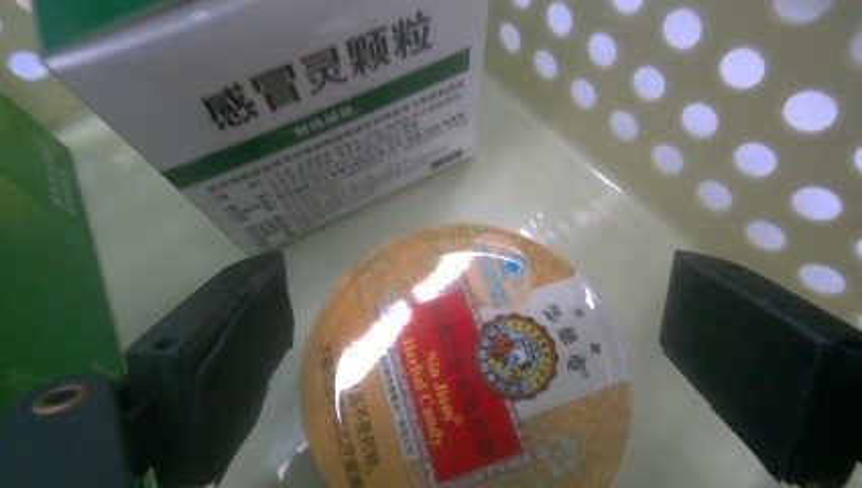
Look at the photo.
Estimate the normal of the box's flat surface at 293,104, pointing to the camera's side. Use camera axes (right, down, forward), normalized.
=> x=0.46, y=0.80, z=-0.38
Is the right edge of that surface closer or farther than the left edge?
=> farther
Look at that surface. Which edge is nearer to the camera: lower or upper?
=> upper
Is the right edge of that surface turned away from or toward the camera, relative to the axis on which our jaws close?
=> away
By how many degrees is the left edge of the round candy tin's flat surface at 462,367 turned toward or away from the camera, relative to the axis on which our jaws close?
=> 0°
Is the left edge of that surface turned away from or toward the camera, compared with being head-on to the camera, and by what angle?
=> 4° toward
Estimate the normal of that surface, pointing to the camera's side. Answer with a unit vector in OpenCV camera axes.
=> x=0.00, y=-0.37, z=-0.93
